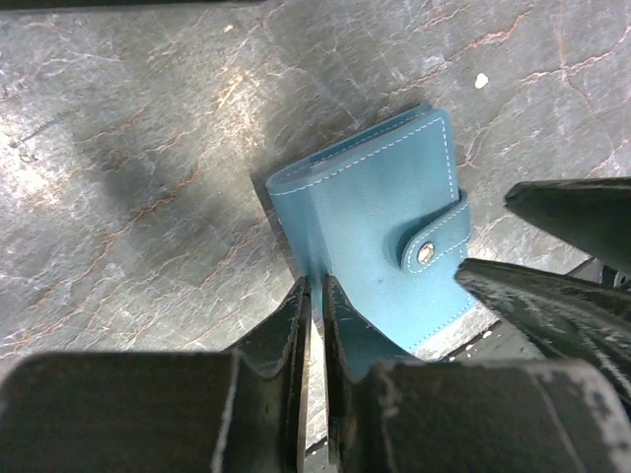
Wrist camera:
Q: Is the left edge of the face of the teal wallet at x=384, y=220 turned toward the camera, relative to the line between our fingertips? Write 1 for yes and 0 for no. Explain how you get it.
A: Normal (right, down, forward): (0.40, 0.35, -0.84)
Line between the fingertips: (1.00, 0.00, -0.01)
Result: 1
